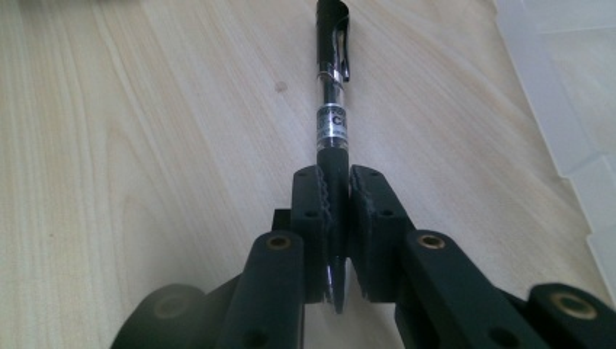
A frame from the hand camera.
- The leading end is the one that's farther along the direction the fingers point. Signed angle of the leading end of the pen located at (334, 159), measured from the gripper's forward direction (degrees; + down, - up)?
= -48
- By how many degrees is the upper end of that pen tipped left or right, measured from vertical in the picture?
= 2 degrees left.
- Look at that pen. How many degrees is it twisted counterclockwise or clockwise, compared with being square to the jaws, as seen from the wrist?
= 0 degrees.
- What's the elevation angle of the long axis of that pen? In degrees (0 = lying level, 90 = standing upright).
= 1 degree.
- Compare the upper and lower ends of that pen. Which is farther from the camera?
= Upper.
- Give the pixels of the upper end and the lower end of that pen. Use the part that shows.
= (328, 0) and (340, 313)
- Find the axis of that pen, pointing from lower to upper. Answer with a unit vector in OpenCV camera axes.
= x=0.00, y=-0.90, z=0.43
